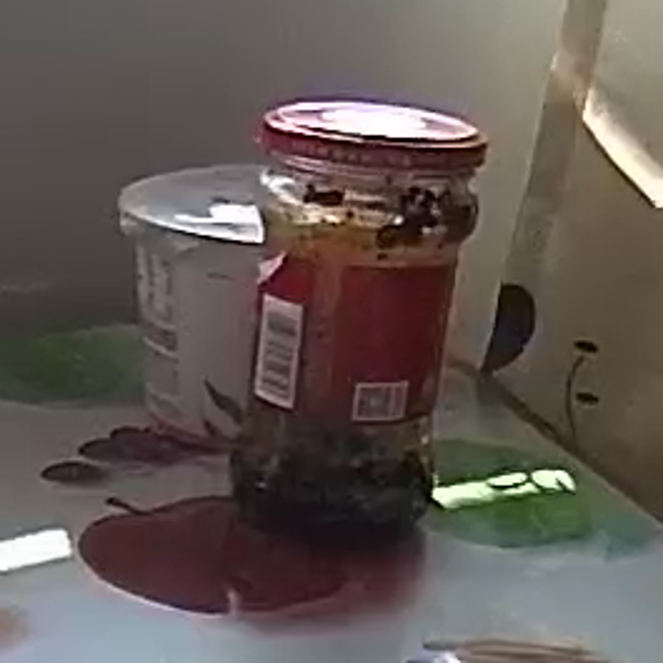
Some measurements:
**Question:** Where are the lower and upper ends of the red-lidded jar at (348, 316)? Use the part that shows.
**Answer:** (326, 534) and (372, 101)

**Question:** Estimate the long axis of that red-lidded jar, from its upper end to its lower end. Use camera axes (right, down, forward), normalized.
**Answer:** (-0.08, 0.95, 0.30)

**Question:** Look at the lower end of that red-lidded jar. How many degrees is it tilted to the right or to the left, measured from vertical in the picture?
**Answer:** 6° left

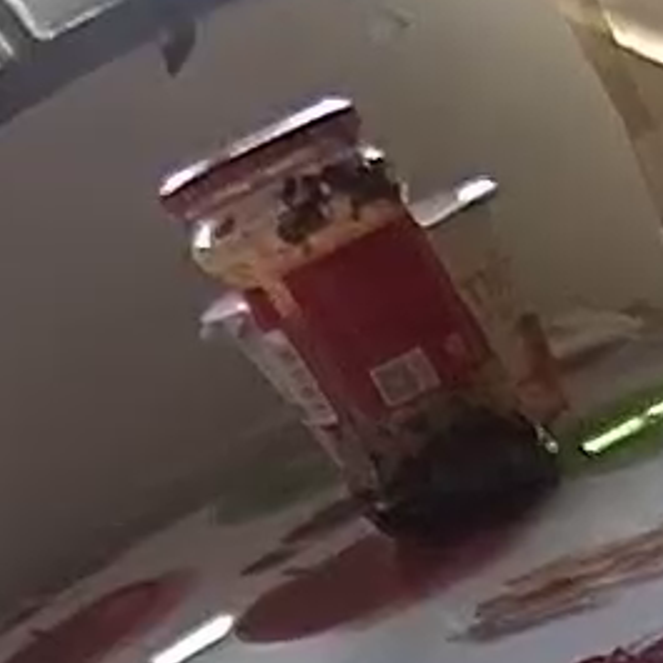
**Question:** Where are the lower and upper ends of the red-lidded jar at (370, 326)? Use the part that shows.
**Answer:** (472, 529) and (259, 130)

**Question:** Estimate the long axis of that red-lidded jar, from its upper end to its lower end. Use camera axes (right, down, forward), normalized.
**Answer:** (0.43, 0.90, 0.11)

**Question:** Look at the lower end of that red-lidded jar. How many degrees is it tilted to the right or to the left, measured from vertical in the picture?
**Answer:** 28° right

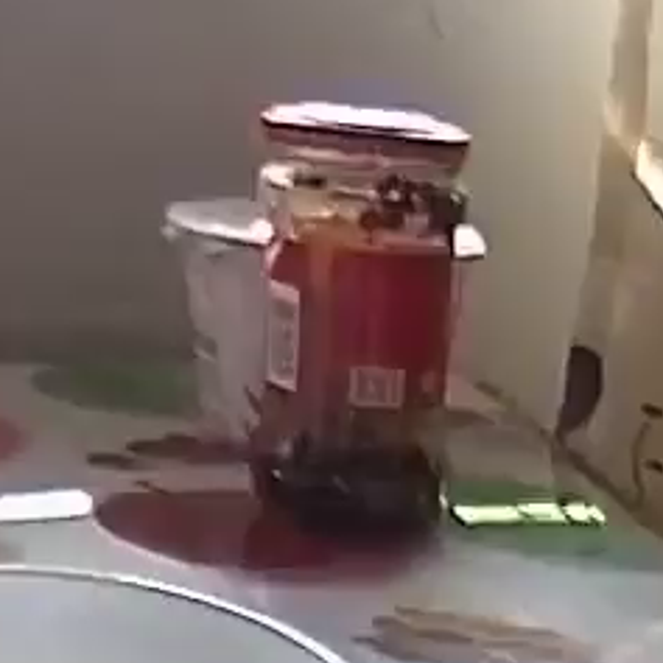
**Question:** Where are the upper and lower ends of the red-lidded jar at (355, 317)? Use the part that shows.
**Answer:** (356, 104) and (348, 531)

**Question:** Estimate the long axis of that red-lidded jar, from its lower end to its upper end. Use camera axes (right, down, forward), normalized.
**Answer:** (0.05, -0.98, -0.19)

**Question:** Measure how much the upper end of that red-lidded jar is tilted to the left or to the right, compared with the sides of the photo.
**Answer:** 1° right

